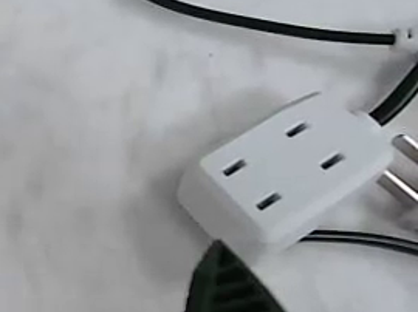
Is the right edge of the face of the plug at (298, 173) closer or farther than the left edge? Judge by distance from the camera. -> farther
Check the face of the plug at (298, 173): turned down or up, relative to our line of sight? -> up
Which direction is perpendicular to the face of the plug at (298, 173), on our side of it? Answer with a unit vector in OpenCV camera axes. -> (0.12, -0.52, -0.84)
